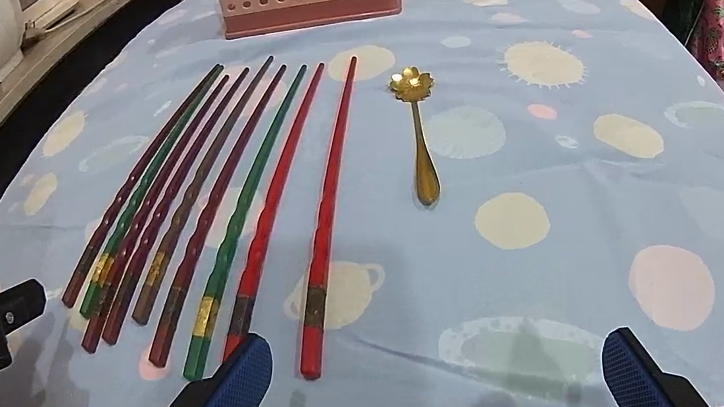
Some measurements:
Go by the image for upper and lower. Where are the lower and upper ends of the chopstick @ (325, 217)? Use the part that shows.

(309, 379) and (354, 56)

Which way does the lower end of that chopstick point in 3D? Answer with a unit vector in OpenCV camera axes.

(-0.05, 0.74, -0.67)

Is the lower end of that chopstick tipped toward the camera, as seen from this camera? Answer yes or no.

Yes

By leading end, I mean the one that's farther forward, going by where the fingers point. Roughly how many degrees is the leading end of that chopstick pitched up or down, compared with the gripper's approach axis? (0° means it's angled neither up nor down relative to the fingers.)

36 deg up

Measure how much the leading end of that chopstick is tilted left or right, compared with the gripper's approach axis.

5 deg left

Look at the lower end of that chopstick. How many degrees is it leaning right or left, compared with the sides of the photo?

8 deg left

